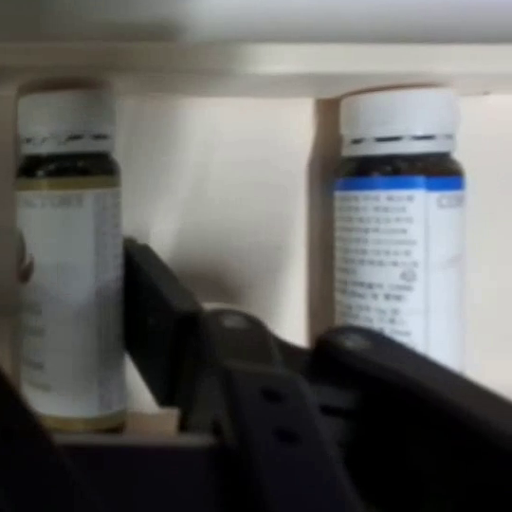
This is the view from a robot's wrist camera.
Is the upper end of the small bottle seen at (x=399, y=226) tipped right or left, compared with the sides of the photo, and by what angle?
0°
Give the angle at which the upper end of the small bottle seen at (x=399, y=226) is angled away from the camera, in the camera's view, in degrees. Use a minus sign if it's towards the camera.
0
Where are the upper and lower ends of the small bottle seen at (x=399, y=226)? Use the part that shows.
(x=398, y=88) and (x=400, y=365)
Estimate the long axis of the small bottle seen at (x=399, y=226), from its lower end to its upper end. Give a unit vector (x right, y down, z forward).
x=0.01, y=-1.00, z=-0.03
